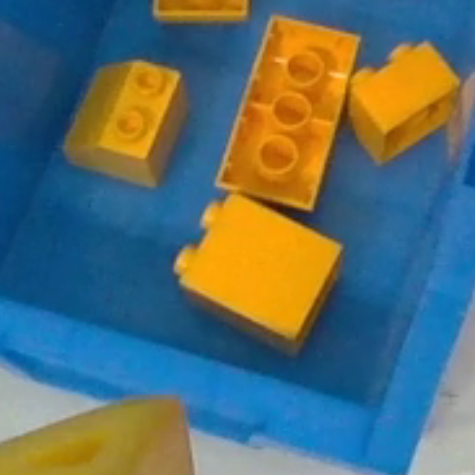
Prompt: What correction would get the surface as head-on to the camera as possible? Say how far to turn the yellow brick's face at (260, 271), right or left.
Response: turn it right by 2 degrees

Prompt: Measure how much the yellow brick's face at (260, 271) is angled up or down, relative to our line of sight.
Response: up by 14 degrees

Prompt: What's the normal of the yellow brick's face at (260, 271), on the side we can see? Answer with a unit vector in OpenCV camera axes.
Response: (-0.05, -0.28, -0.96)

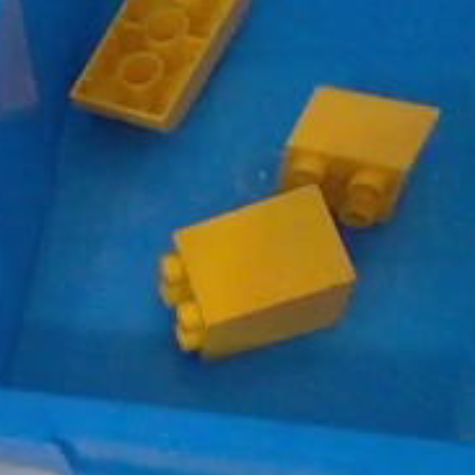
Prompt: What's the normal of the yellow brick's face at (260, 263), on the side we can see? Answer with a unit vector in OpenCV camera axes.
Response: (0.03, -0.44, -0.90)

